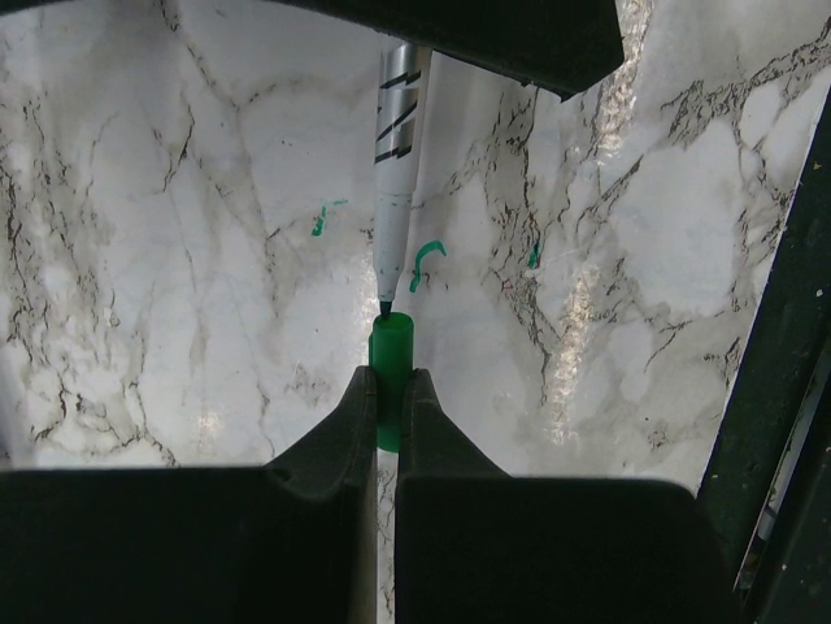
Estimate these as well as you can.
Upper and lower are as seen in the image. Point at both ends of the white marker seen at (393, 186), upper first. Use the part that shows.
(403, 39) and (384, 316)
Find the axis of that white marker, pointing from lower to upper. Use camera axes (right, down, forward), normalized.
x=0.09, y=-0.81, z=-0.58
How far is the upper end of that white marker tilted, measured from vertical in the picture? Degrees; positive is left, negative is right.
-4
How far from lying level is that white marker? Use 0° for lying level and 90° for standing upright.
22 degrees.
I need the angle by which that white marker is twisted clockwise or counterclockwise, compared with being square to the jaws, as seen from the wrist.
Clockwise by 6 degrees.
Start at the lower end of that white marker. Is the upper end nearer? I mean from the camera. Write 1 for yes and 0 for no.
1
